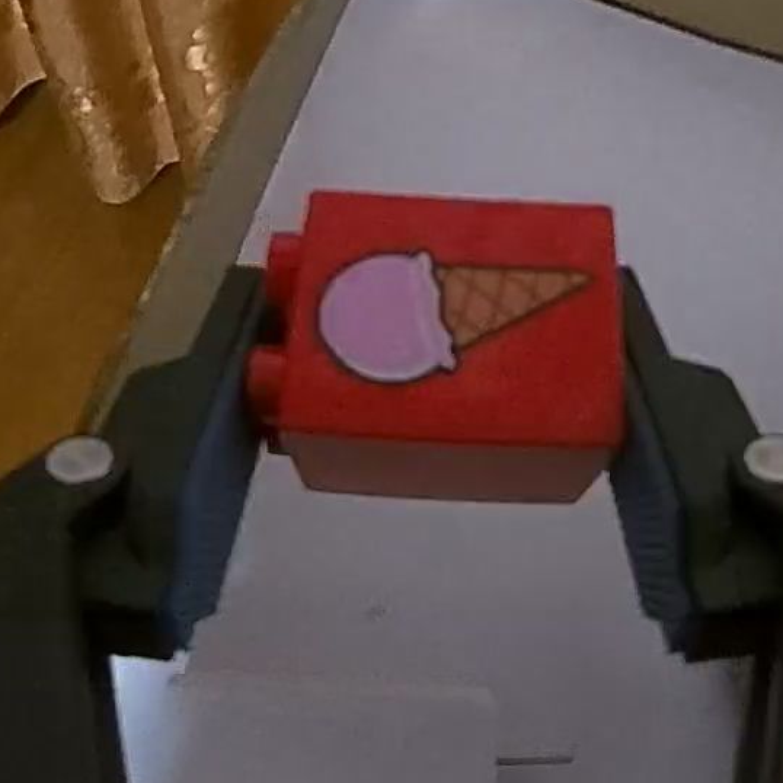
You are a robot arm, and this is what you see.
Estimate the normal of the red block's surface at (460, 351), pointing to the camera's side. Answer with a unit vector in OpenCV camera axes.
x=-0.03, y=-0.29, z=-0.96
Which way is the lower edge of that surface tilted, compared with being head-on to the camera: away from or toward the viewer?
toward
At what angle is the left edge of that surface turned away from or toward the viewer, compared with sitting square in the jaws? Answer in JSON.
{"direction": "away", "degrees": 1}
